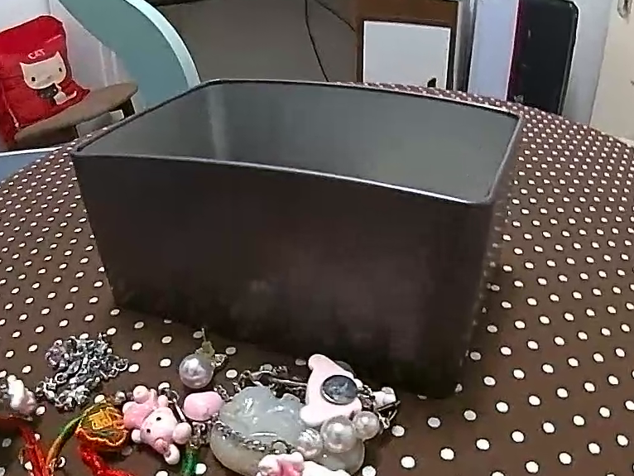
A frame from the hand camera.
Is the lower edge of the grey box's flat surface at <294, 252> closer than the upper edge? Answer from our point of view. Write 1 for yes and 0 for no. 0
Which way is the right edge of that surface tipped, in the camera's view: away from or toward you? toward
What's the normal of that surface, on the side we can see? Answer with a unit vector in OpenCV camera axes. [-0.40, 0.48, -0.78]
